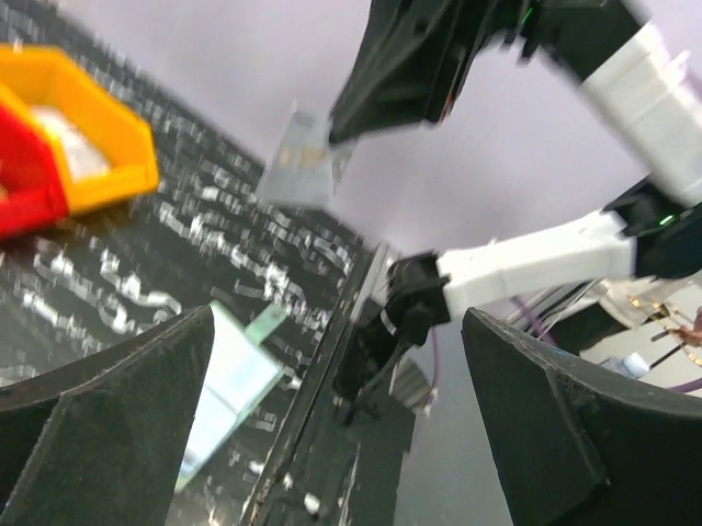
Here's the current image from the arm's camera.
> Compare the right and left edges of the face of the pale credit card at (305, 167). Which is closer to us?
left
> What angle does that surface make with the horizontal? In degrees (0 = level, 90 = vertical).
71°
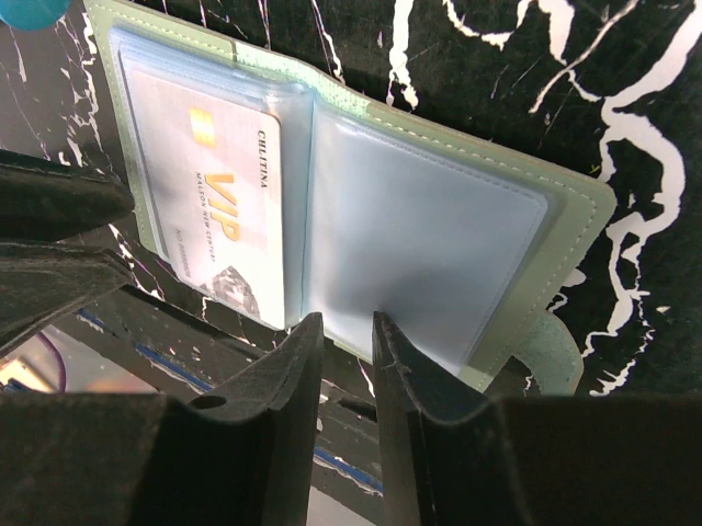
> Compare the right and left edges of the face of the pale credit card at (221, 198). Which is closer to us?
right
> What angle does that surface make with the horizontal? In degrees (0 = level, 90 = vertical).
2°
